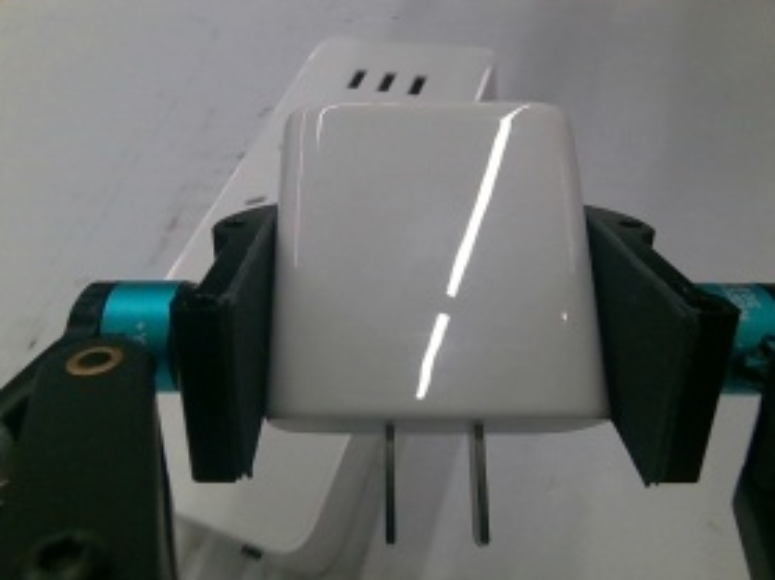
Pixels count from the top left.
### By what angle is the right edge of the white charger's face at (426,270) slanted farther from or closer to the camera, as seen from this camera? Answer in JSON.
{"direction": "closer", "degrees": 1}

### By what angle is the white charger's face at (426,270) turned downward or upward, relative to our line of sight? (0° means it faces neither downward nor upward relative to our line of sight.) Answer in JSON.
{"direction": "up", "degrees": 14}

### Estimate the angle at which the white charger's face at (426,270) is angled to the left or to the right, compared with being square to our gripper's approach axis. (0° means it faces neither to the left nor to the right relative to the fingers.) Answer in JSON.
{"direction": "left", "degrees": 7}

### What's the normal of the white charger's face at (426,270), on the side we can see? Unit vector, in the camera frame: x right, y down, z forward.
[-0.08, -0.21, -0.97]

